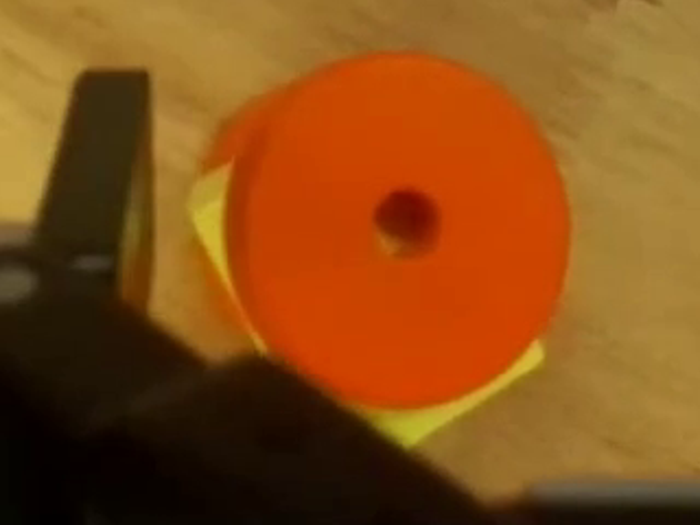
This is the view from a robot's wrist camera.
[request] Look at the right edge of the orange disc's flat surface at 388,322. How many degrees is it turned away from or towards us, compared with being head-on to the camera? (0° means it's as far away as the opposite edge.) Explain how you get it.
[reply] Normal (right, down, forward): [0.21, 0.10, -0.97]
Result: Away by 14 degrees.
